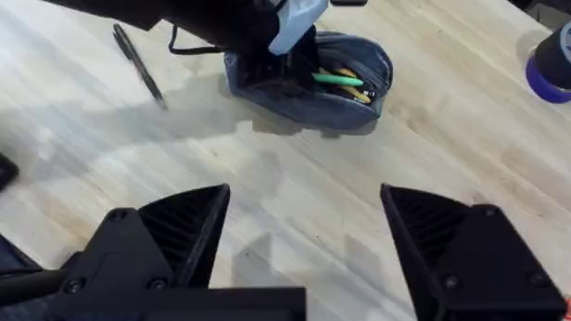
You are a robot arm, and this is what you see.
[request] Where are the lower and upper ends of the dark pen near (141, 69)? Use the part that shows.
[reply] (166, 108) and (113, 25)
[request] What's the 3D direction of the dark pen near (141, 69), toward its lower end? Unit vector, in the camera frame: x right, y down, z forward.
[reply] [0.55, 0.82, -0.13]
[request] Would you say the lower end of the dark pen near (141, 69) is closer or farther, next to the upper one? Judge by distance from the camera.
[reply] Closer.
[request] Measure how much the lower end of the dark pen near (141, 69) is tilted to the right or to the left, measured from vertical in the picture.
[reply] 32 degrees right.
